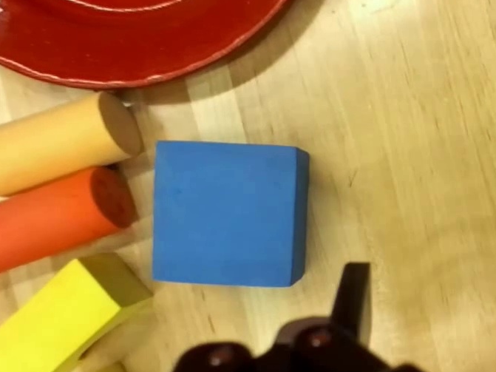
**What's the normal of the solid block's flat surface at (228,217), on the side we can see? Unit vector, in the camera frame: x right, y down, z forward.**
[-0.27, -0.04, -0.96]

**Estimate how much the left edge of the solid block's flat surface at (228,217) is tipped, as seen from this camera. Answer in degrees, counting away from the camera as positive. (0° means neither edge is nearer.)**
18

